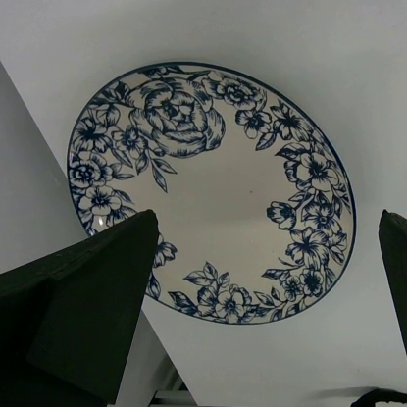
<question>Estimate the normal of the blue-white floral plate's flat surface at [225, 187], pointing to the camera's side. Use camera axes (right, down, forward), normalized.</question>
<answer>(-0.38, 0.51, -0.77)</answer>
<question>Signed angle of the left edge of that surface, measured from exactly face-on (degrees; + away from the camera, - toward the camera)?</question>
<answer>23</answer>
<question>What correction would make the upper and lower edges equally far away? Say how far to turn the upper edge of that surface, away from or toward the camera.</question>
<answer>Turn it away from the camera by 31 degrees.</answer>
